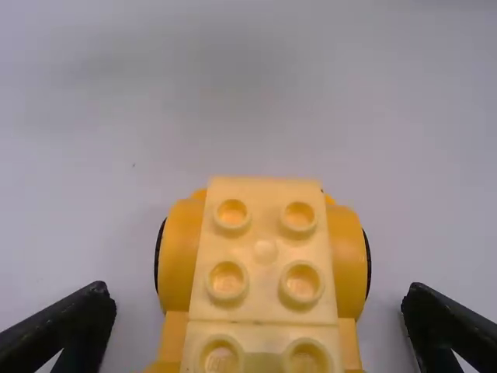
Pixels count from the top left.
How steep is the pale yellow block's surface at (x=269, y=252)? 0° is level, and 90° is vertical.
2 deg
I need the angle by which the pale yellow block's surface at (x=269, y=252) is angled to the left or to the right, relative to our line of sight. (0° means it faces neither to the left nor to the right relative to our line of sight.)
6 deg right
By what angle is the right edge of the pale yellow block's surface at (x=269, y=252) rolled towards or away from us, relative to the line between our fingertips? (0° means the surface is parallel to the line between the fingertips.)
3 deg away
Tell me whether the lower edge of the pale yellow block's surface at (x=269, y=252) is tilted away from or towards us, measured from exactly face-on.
towards
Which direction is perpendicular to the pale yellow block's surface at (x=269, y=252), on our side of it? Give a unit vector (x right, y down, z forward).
(0.03, -0.56, -0.83)
